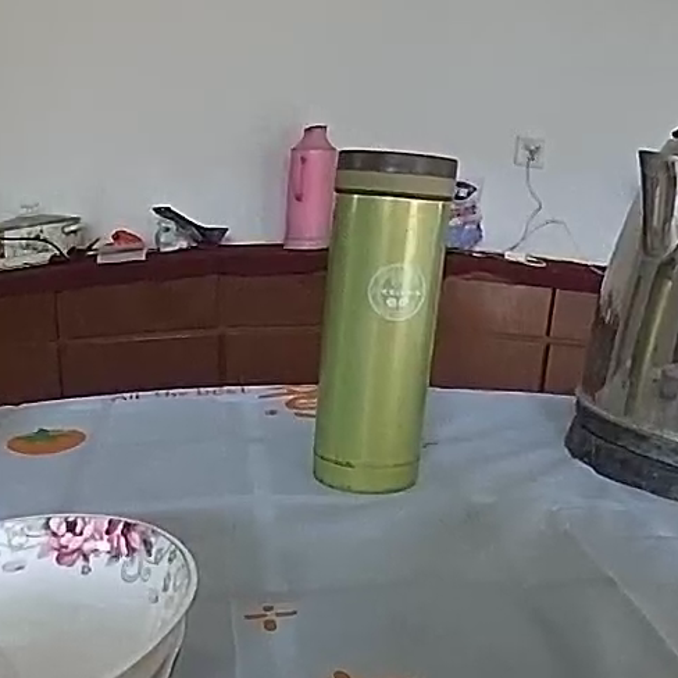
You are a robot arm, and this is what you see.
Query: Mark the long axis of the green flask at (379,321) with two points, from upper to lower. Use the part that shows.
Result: (393,152) and (368,493)
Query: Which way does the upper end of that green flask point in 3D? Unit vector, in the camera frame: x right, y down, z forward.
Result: (0.04, -0.99, -0.16)
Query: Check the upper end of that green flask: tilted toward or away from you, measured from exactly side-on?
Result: toward
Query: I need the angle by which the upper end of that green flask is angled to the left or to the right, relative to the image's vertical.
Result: right by 4°
